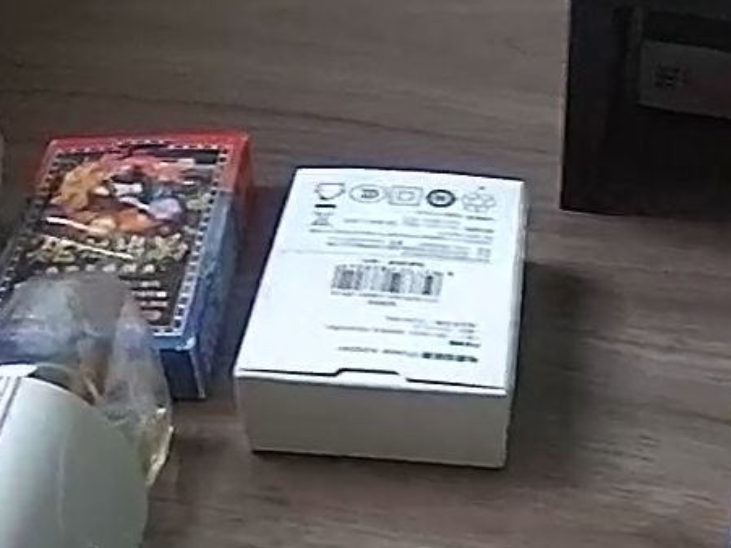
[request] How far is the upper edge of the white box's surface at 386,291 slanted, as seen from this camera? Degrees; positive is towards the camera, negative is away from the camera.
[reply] -49
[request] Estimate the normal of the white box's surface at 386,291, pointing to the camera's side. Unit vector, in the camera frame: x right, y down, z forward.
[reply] (-0.04, -0.77, -0.64)
